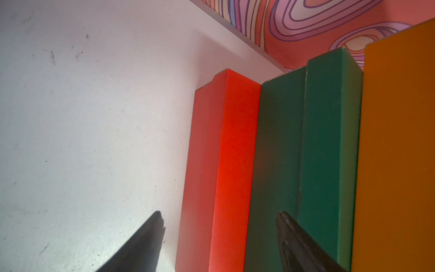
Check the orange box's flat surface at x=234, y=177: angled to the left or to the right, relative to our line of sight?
Right
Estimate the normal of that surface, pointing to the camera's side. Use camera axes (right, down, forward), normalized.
x=0.49, y=-0.02, z=-0.87
